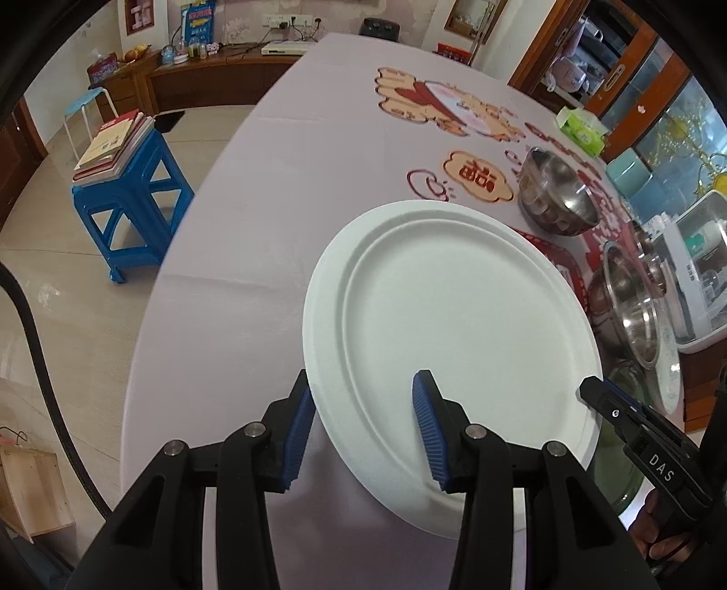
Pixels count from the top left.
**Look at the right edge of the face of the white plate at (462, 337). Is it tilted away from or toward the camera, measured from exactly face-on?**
Away

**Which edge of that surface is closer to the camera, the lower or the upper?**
Lower

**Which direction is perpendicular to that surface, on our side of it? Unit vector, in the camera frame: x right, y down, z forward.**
(0.22, -0.42, -0.88)

